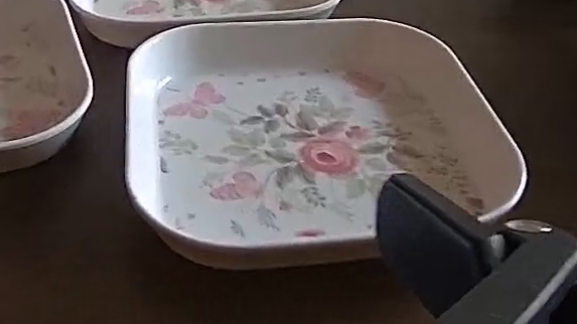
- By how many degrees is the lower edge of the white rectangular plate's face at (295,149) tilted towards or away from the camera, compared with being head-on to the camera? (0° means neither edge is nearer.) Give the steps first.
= Normal (right, down, forward): [0.07, -0.77, -0.63]
Result: towards by 52°
